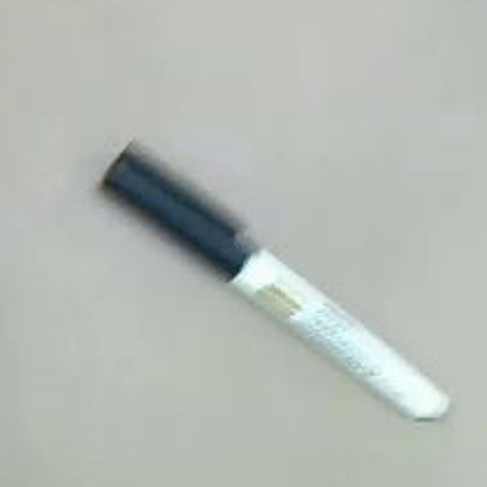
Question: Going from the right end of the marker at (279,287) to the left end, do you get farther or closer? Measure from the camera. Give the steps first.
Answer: Ends: left (113,162); right (437,422)
Axis, right to left (right, down, forward): (-0.75, -0.58, -0.32)
Result: closer

